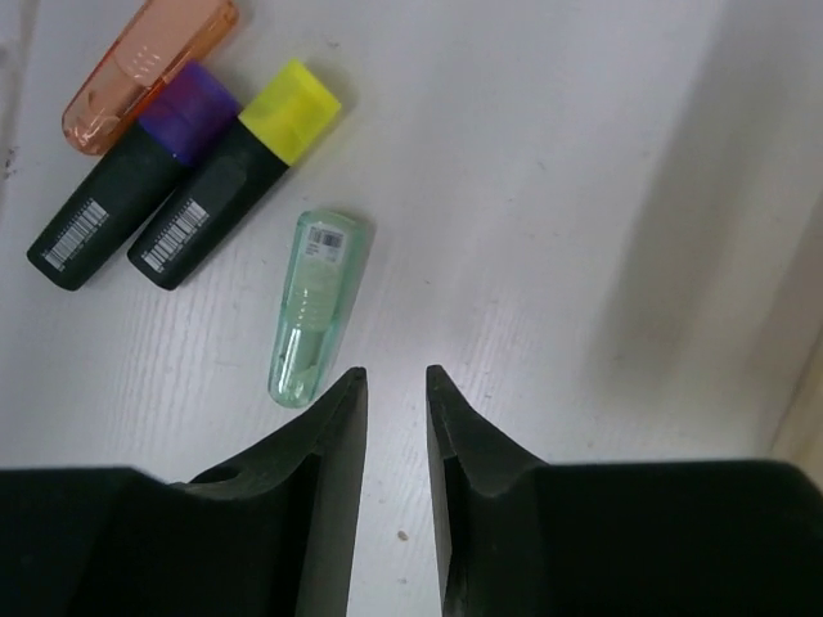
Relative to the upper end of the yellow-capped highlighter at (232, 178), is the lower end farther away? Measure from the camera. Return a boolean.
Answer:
True
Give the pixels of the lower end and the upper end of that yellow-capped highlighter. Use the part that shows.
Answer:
(147, 277) and (317, 80)
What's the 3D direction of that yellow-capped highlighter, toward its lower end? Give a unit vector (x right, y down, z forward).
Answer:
[-0.69, 0.72, 0.10]
